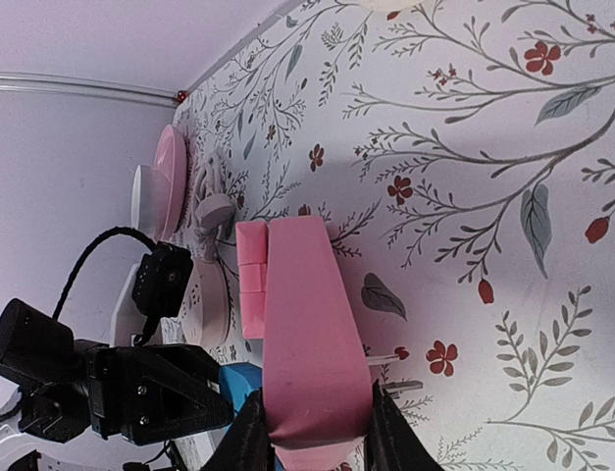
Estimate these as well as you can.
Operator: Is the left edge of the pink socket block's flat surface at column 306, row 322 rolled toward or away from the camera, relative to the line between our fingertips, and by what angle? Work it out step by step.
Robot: Normal (right, down, forward): x=-0.01, y=-0.89, z=-0.46
Line between the fingertips: x=1.00, y=-0.02, z=-0.03
Result: 2° toward
